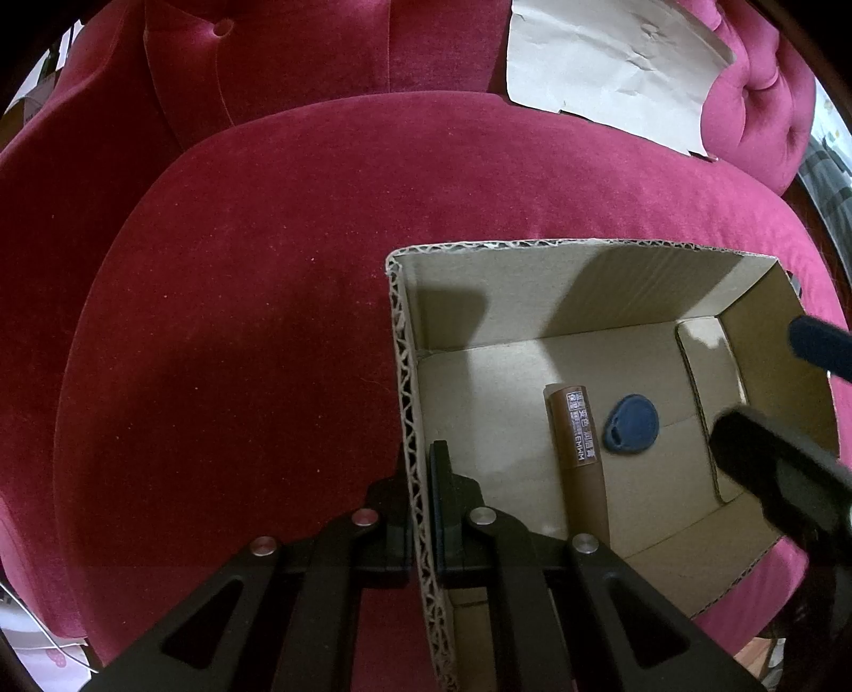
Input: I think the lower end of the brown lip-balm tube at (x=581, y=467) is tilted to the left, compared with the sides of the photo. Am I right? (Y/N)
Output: N
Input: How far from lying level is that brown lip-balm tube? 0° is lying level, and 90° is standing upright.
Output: 3 deg
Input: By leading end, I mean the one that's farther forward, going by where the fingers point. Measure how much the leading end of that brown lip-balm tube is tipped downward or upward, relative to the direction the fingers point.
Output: up by 57 deg
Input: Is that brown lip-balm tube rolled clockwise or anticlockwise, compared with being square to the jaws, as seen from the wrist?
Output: anticlockwise
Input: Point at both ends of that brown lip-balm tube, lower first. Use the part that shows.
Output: (x=590, y=548) and (x=565, y=386)
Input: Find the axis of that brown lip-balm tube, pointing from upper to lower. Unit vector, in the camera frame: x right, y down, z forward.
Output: (0.13, 0.92, -0.36)
